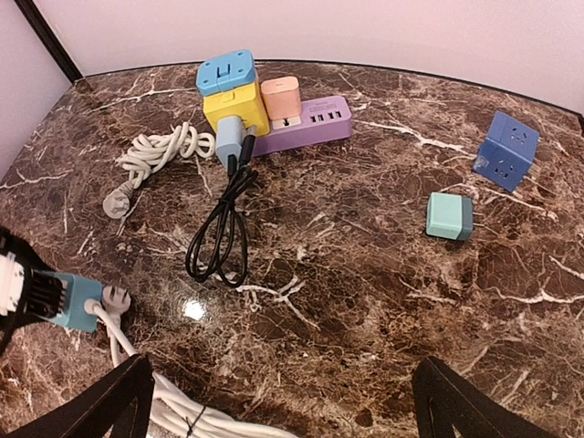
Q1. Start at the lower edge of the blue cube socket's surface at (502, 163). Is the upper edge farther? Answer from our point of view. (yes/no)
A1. no

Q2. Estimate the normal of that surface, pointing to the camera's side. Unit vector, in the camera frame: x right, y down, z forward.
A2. [-0.62, 0.72, -0.32]

